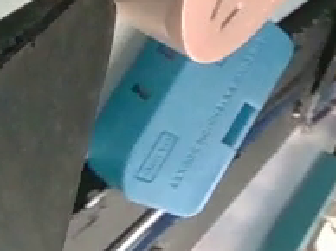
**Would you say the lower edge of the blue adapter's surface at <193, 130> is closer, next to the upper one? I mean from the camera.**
No.

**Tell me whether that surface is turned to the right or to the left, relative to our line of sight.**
To the right.

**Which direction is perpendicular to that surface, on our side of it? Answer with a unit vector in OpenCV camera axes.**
[0.69, 0.44, -0.57]

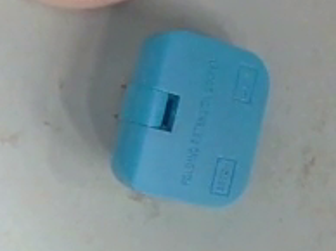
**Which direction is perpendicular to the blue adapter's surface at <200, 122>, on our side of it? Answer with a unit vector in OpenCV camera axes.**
[0.38, 0.05, -0.92]

